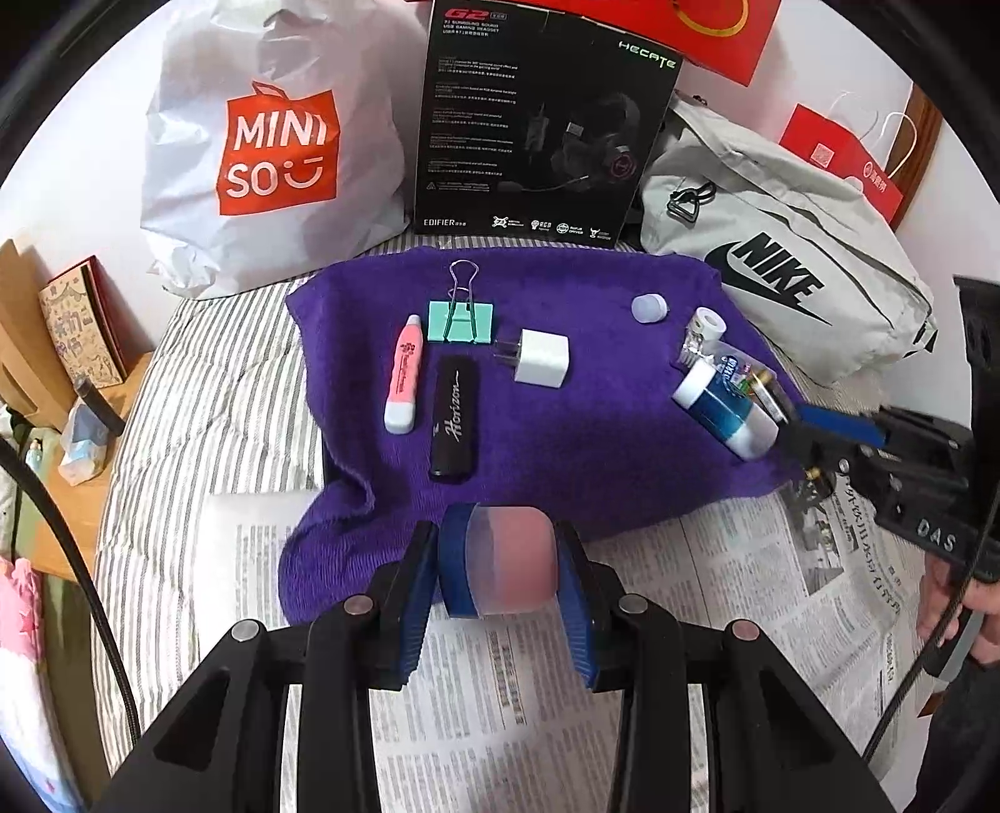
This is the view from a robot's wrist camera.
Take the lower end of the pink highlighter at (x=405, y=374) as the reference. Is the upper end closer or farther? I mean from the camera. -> farther
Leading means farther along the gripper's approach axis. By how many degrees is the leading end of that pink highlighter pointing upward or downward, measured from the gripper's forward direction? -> 43 deg up
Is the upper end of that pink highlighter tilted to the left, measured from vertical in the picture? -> nope
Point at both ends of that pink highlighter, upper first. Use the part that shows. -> (x=414, y=314) and (x=397, y=434)
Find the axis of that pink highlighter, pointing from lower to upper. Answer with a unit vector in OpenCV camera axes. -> (-0.04, -0.81, 0.59)
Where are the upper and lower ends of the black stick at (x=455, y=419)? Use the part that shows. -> (x=458, y=355) and (x=452, y=483)
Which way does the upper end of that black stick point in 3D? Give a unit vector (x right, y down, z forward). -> (-0.03, -0.81, 0.59)
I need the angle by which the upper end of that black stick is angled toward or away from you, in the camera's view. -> 35 deg away
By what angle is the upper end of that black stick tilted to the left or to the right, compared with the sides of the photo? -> 3 deg right
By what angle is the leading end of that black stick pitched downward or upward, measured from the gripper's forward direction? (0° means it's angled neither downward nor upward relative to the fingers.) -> 43 deg up
